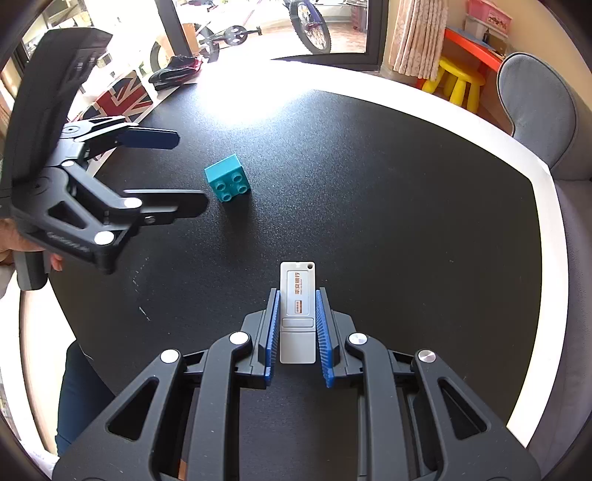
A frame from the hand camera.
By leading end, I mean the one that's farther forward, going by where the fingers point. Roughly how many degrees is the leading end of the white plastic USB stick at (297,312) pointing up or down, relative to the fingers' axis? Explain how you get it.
Ends: upper (299,261); lower (295,363)
Axis, lower to upper (right, down, forward): x=0.04, y=-0.94, z=0.35
Fingers: x=0.00, y=-0.26, z=0.97
Result: Up by 54°.

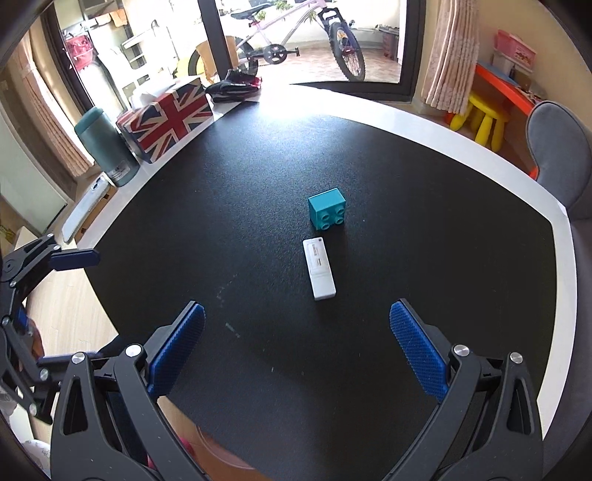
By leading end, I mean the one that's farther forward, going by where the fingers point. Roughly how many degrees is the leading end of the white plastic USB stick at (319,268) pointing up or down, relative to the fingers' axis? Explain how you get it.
Ends: upper (312,238); lower (327,298)
Axis, lower to upper (right, down, forward): x=-0.18, y=-0.84, z=0.51
Fingers: x=0.00, y=-0.26, z=0.97
Result: Up by 44°.

